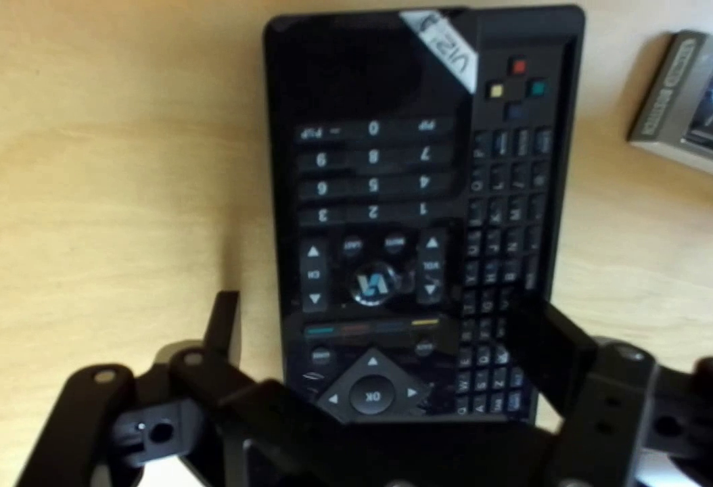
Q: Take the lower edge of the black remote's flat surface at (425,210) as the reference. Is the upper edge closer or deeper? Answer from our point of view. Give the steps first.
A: Normal (right, down, forward): x=0.22, y=0.29, z=-0.93
Result: closer
